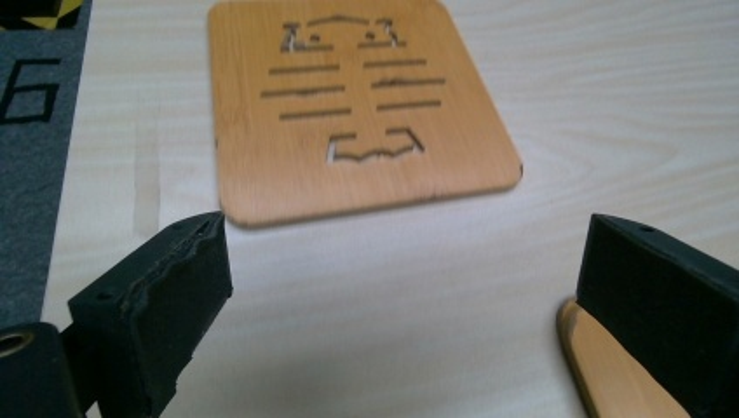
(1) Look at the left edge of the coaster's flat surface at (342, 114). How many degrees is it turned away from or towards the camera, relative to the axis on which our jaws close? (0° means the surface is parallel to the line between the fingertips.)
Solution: 8° towards
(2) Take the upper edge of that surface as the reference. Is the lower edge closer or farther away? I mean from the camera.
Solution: closer
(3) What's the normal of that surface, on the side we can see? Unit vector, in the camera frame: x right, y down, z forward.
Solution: (0.13, -0.46, -0.88)
